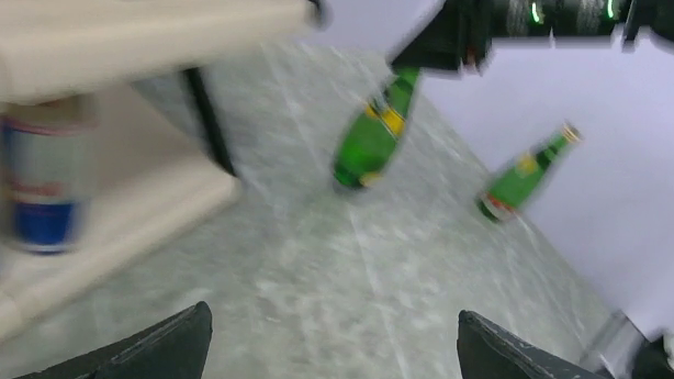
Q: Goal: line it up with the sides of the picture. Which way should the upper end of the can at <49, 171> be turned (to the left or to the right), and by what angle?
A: Turn it to the left by 5 deg.
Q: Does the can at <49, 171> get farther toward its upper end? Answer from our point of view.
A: Nope.
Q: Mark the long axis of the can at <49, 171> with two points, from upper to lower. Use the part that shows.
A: <56, 86> and <43, 253>
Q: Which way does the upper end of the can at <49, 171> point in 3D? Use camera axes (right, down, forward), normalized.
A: (0.49, -0.67, -0.55)
